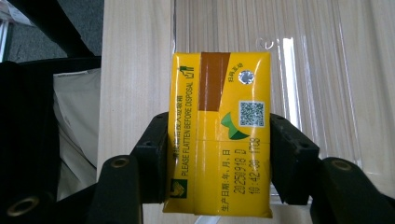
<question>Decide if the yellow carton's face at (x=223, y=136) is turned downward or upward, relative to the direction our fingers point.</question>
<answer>upward</answer>
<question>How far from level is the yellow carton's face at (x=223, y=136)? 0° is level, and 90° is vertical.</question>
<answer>5°</answer>
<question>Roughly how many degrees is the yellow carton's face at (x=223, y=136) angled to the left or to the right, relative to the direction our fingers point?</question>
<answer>2° to the left</answer>
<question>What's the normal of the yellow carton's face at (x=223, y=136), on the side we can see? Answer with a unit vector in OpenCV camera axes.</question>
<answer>x=-0.03, y=-0.11, z=-0.99</answer>
